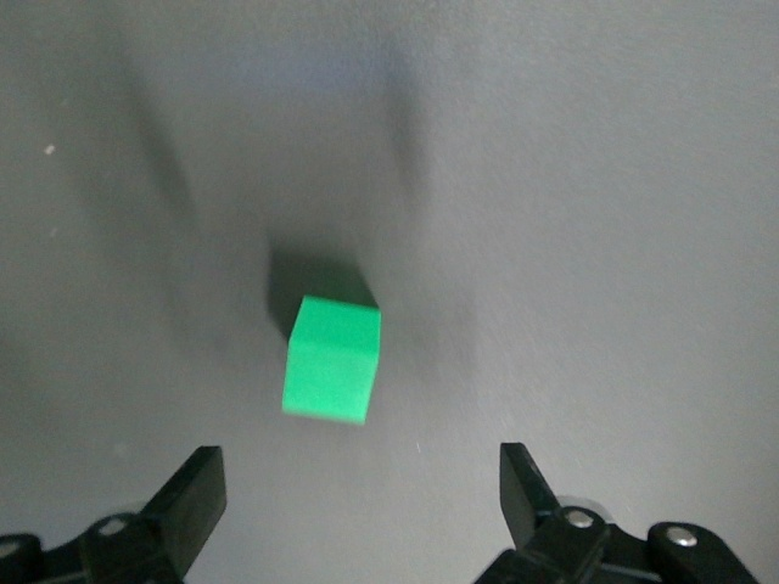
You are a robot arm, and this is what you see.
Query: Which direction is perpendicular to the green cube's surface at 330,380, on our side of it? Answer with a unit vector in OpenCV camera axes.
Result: x=-0.01, y=0.40, z=-0.92
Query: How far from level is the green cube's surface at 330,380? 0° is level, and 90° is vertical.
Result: 4 degrees.
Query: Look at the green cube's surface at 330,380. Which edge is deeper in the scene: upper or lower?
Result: The lower edge.
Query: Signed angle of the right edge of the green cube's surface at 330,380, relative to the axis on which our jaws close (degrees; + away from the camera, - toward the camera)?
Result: -1
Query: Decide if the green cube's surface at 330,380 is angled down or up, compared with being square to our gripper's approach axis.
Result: Down.
